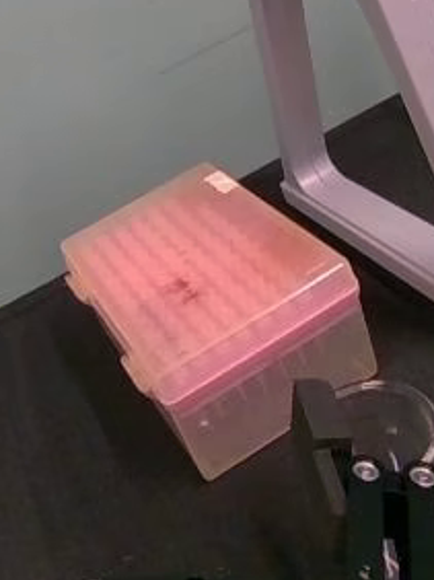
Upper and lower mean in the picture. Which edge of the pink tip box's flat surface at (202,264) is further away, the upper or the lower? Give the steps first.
Normal (right, down, forward): (-0.40, -0.73, -0.55)
Result: Upper
